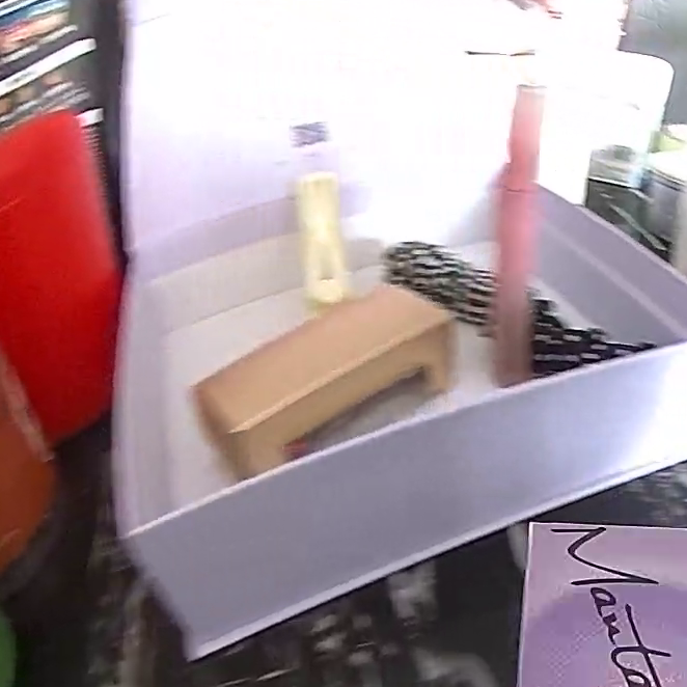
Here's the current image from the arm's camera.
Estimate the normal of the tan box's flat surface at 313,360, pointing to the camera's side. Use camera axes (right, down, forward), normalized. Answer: (-0.13, -0.83, -0.54)
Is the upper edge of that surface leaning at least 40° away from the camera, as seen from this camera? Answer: yes
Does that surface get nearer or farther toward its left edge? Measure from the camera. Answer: farther
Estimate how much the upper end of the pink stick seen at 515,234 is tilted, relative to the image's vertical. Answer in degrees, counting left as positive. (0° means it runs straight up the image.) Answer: -4
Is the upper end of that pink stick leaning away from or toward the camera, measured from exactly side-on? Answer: toward the camera
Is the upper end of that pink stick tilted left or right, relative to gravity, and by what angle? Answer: 0°
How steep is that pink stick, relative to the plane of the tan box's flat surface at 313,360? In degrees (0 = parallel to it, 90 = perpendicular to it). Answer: 88°
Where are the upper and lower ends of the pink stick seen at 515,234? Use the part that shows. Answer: 528,85 and 508,385
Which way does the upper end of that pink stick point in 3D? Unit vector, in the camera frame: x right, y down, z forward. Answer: (-0.16, -0.84, -0.52)
